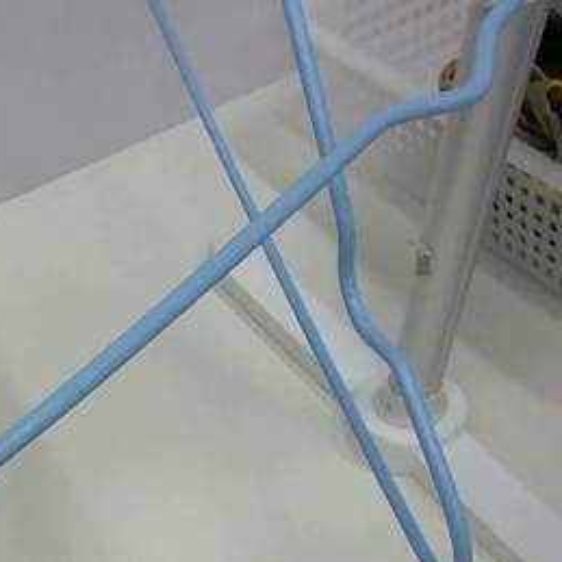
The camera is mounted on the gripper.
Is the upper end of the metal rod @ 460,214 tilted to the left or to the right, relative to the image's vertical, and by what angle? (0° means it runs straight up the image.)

17° to the right.

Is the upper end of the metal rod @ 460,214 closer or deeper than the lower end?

Closer.

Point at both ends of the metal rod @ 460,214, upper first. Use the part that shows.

527,1 and 408,393

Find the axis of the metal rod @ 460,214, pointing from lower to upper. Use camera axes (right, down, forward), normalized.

[0.03, -0.73, -0.68]

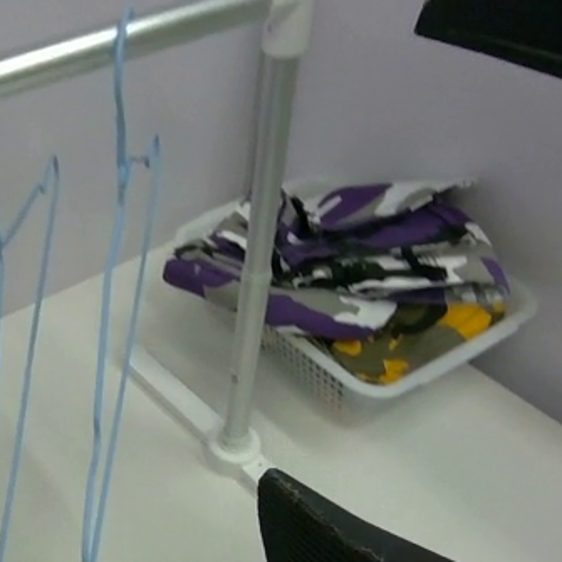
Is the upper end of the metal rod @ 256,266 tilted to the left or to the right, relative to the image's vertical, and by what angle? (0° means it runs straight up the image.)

7° to the right.

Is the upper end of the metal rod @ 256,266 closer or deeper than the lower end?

Closer.

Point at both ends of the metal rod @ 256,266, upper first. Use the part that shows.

282,57 and 233,452

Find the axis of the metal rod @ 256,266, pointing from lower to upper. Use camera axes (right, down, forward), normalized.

[0.10, -0.76, -0.64]

